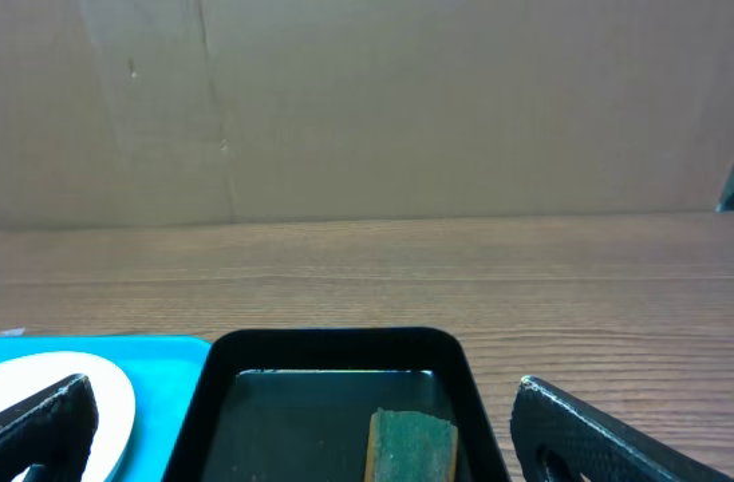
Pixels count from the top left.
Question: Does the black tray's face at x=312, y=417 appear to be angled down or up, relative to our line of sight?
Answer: Up.

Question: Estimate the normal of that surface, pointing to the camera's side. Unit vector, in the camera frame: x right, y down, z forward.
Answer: x=-0.01, y=-0.89, z=-0.46

